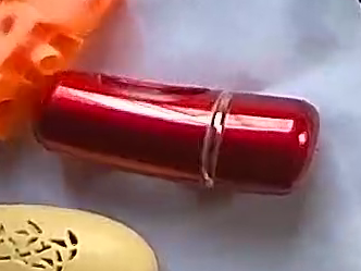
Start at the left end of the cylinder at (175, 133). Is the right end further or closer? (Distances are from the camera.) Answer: Closer
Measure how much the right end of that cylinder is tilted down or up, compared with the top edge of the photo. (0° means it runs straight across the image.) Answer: 10 deg down
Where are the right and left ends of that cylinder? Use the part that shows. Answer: (315, 152) and (38, 102)
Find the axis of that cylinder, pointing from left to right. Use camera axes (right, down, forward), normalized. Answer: (0.95, 0.21, -0.25)
